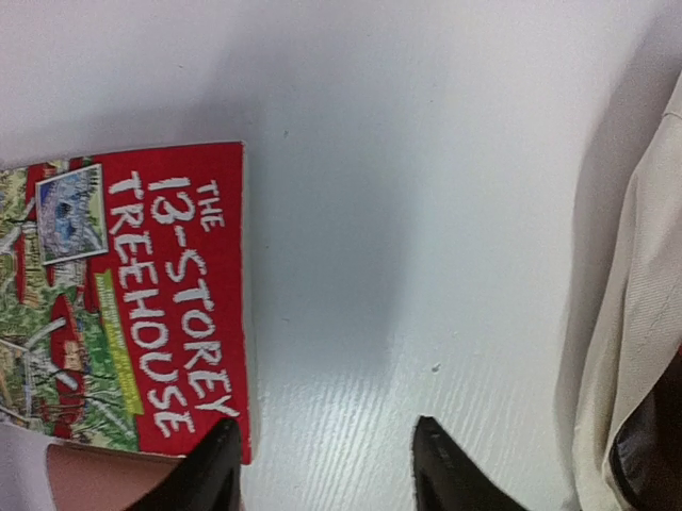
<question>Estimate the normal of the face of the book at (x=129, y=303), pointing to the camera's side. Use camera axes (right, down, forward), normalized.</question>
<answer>[0.09, -0.01, -1.00]</answer>
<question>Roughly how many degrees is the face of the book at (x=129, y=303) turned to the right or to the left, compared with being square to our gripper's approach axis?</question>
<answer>4° to the right</answer>
